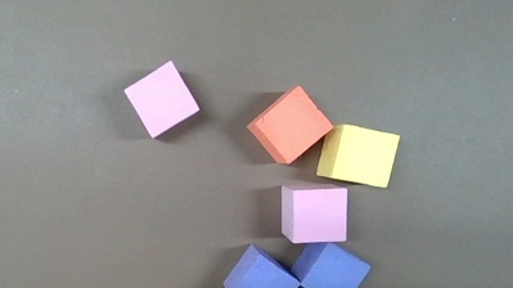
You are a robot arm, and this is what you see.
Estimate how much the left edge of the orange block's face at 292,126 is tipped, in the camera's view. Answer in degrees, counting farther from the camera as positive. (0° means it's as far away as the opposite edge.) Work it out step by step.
Normal (right, down, forward): [0.17, 0.01, -0.99]
Result: -13

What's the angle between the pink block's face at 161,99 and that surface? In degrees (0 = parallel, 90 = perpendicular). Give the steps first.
Normal (right, down, forward): [0.17, -0.01, -0.99]
Other normal: [0.17, 0.01, -0.99]
Result: 1 deg

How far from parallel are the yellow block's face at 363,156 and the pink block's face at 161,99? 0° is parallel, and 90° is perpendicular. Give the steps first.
Normal (right, down, forward): [0.15, 0.01, -0.99]
Other normal: [0.17, -0.01, -0.99]
Result: 1 deg

